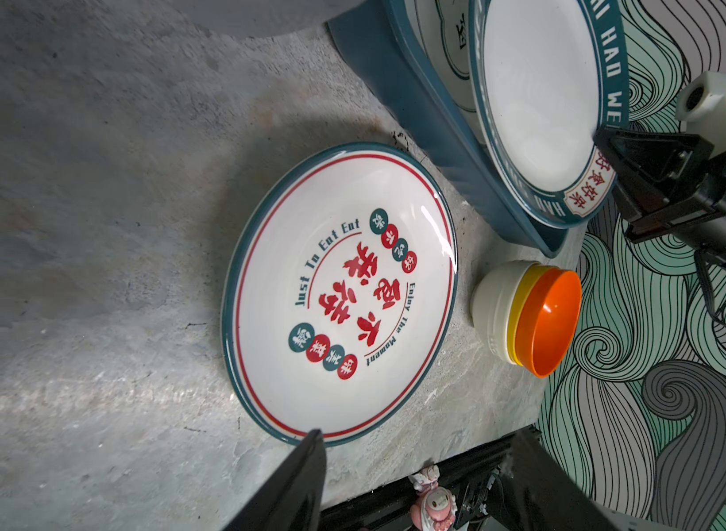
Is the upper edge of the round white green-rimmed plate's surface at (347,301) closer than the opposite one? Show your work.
Normal (right, down, forward): [0.60, 0.16, -0.79]
Result: Yep.
